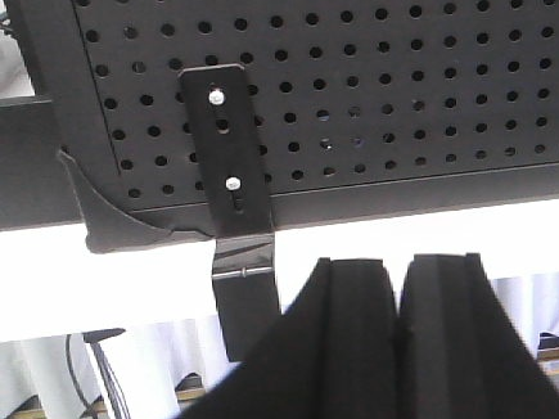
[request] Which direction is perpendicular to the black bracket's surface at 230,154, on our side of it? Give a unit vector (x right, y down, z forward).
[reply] (-0.01, 0.51, -0.86)
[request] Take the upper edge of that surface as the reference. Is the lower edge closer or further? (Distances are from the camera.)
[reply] Further
